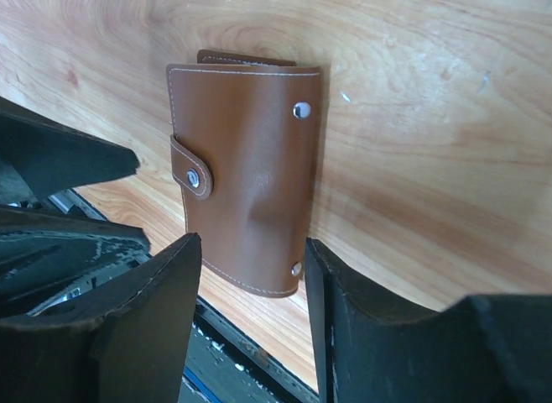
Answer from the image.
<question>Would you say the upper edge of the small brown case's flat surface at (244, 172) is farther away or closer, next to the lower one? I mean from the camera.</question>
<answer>Closer</answer>
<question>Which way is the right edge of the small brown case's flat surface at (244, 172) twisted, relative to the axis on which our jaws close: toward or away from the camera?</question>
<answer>Toward</answer>
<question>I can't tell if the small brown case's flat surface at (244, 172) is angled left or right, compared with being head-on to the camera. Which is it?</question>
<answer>Left</answer>
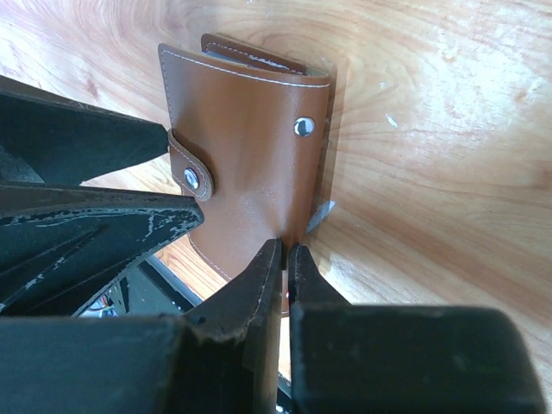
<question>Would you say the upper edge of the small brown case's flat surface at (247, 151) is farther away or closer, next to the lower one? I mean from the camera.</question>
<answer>Closer</answer>
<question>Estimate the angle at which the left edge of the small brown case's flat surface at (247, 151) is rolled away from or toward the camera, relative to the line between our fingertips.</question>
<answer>Away by 38°</answer>
